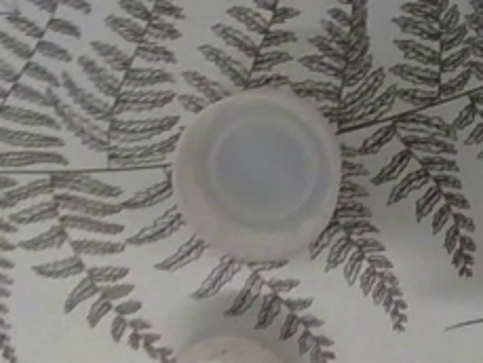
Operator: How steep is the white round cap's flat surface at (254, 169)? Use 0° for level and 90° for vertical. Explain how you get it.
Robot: Normal (right, down, forward): (-0.15, 0.23, -0.96)
Up: (-0.20, 0.26, -0.94)
Result: 3 degrees.
